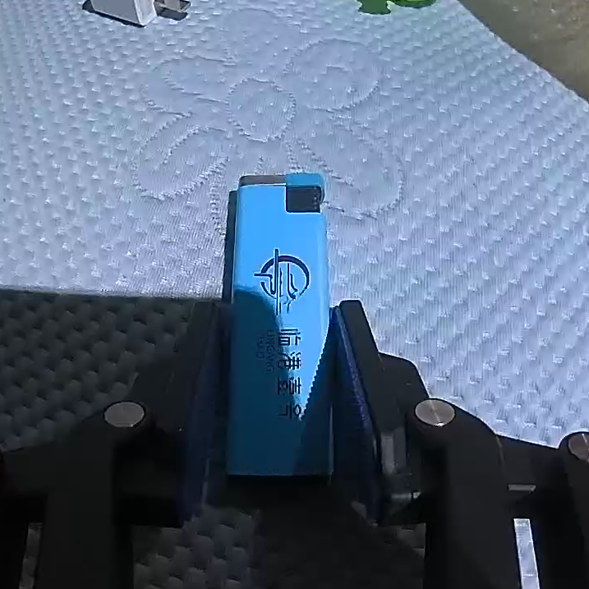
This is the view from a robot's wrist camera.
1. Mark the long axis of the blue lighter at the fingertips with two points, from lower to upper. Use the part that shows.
<282, 475> and <280, 173>
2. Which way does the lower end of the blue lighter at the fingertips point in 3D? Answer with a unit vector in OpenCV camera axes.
(0.02, 0.94, -0.34)
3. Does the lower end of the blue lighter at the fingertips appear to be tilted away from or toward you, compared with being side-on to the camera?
Toward me
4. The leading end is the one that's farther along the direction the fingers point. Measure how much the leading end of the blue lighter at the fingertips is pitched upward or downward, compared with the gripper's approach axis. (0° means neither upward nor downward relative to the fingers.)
43 degrees upward
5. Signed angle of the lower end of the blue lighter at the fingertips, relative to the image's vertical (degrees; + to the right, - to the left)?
0
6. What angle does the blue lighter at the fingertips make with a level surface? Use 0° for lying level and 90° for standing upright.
1 degree
